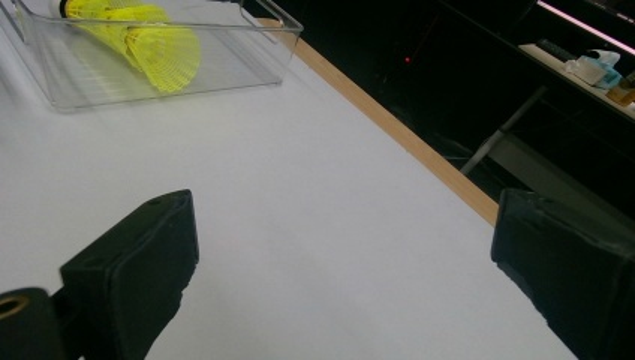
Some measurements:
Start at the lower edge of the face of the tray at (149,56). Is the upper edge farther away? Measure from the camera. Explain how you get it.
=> Normal (right, down, forward): [0.60, 0.75, -0.28]
Result: No.
